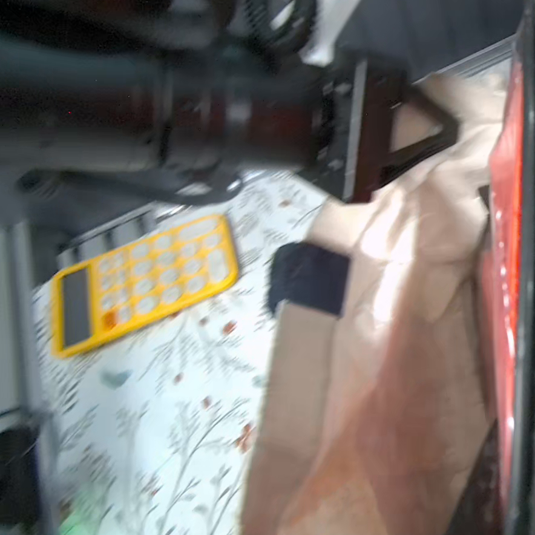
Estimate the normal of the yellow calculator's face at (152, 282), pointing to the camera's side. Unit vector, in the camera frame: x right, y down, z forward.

x=-0.46, y=-0.42, z=-0.78

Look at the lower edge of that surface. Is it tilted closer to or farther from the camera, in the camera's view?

Closer to the camera.

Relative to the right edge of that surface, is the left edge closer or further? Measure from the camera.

Further.

